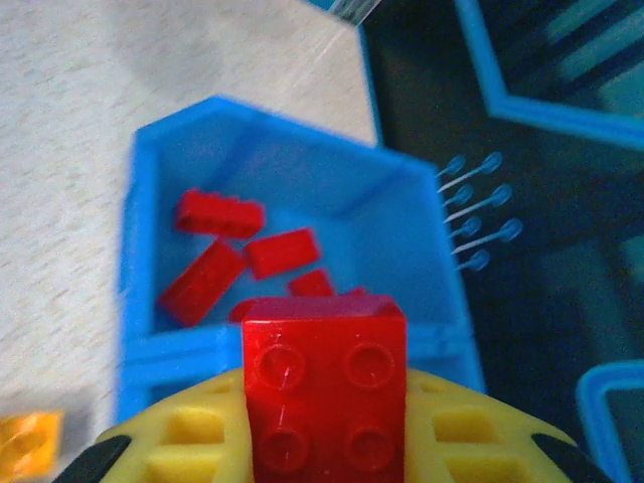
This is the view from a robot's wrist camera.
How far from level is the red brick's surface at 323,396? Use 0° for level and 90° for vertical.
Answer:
43 degrees
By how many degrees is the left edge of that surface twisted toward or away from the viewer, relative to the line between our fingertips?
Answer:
1 degree toward
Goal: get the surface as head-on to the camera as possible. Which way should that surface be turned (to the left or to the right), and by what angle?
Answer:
0 degrees
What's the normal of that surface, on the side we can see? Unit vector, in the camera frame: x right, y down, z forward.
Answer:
x=0.00, y=0.06, z=-1.00
